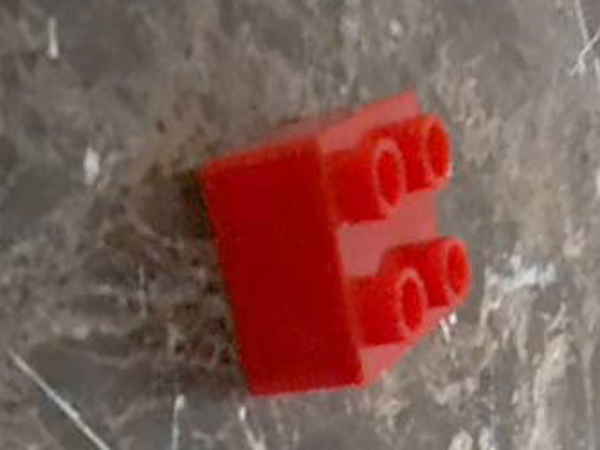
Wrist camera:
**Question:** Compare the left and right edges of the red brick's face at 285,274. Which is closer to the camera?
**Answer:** right

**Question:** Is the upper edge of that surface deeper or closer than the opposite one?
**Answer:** closer

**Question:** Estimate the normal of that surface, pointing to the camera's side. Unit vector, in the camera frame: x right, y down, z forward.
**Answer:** x=-0.47, y=0.23, z=-0.86

